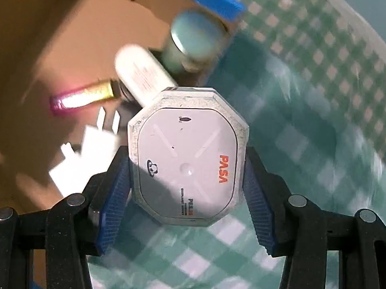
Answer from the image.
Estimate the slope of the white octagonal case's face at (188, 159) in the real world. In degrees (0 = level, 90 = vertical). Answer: 13 degrees
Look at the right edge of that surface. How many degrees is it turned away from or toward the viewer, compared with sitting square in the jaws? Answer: 3 degrees toward
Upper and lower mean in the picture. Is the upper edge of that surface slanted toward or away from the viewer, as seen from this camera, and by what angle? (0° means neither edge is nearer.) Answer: 20 degrees toward
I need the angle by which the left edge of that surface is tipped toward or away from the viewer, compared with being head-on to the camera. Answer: 3 degrees away
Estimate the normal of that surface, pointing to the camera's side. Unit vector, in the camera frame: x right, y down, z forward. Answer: x=-0.03, y=0.29, z=-0.96
